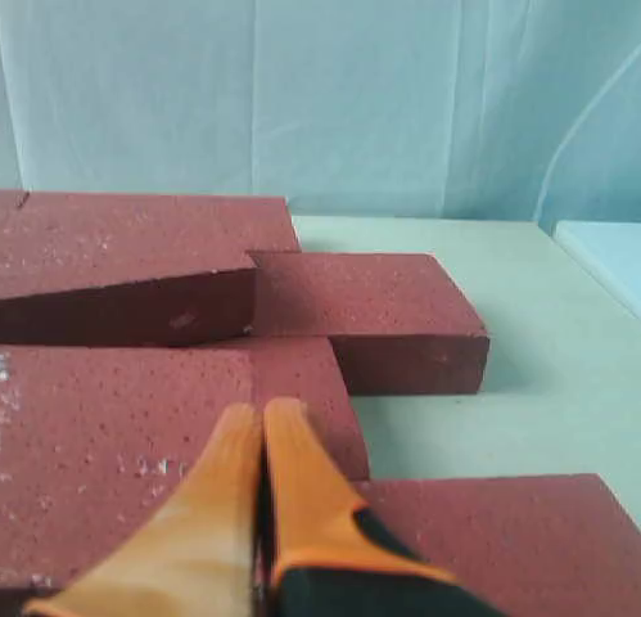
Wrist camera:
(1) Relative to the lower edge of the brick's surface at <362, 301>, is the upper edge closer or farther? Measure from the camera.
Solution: Farther.
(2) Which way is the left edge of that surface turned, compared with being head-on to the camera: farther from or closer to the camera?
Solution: Closer.
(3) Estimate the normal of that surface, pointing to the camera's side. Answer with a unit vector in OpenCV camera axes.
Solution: x=0.10, y=-0.84, z=-0.53
